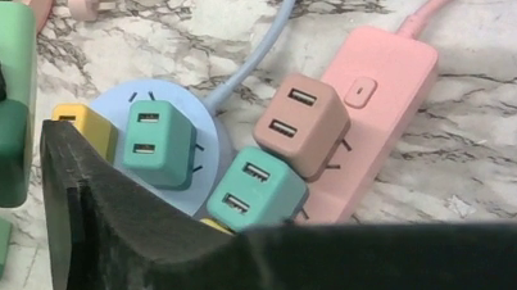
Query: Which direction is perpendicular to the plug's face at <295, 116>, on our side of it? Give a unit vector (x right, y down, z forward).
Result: [-0.20, -0.31, -0.93]
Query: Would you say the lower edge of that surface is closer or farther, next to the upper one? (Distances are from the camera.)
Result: Closer
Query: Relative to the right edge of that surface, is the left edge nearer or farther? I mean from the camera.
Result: Farther
